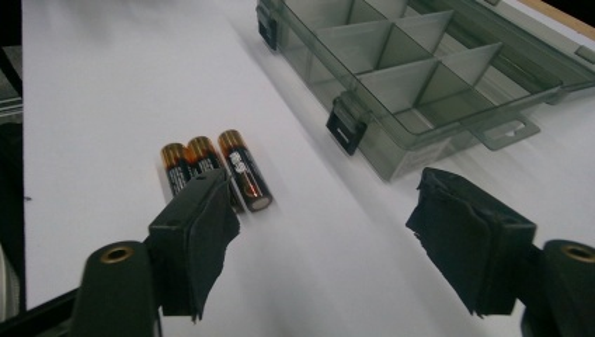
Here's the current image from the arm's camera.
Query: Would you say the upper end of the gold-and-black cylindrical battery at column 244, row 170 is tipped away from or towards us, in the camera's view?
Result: away from us
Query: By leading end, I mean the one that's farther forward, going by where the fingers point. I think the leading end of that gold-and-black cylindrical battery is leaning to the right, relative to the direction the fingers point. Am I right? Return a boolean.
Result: false
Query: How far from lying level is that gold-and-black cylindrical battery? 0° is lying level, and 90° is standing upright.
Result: 0 deg
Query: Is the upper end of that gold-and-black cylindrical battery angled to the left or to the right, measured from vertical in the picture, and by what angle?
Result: 25 deg to the left
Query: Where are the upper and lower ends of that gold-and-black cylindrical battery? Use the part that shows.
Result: column 226, row 131 and column 262, row 208
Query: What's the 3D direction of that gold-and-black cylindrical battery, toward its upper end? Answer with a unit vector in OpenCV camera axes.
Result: (-0.44, -0.74, 0.51)
